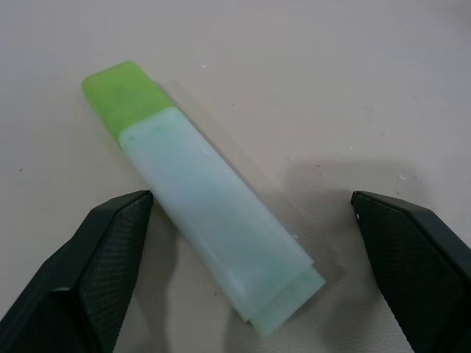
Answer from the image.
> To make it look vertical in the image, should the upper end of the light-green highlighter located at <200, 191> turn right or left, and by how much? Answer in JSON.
{"turn": "right", "degrees": 39}
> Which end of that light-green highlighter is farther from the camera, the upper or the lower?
upper
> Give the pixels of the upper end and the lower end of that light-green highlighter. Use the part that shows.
<101, 67> and <296, 310>
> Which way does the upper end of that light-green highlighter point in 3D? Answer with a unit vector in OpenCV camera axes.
[-0.62, -0.71, 0.35]
